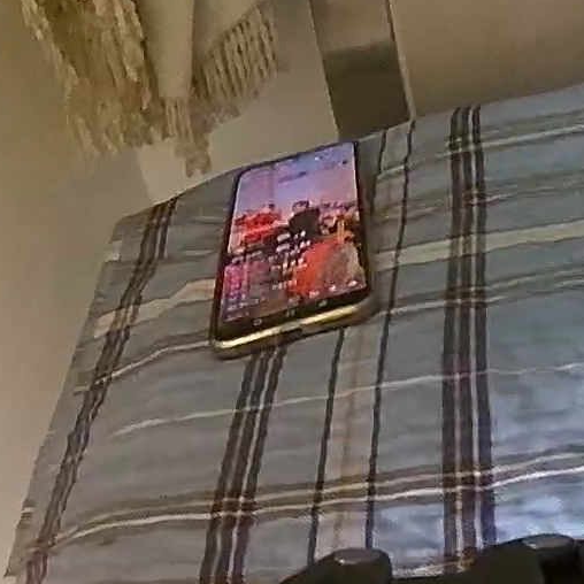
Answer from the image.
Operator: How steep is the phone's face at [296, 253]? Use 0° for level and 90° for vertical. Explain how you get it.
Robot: Normal (right, down, forward): x=-0.31, y=-0.79, z=-0.53
Up: x=-0.32, y=-0.79, z=-0.52
Result: 1°.
